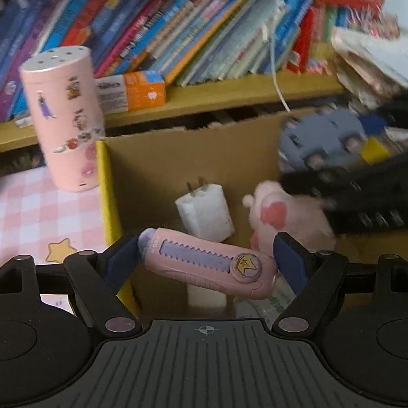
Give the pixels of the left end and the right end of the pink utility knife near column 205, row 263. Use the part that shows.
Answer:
column 137, row 241 and column 275, row 282
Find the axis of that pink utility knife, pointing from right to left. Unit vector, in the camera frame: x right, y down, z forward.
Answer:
[-0.94, -0.25, 0.21]
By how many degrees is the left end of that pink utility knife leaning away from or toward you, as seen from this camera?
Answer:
Away by 9 degrees.
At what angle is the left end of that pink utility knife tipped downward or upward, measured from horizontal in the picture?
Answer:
Up by 16 degrees.
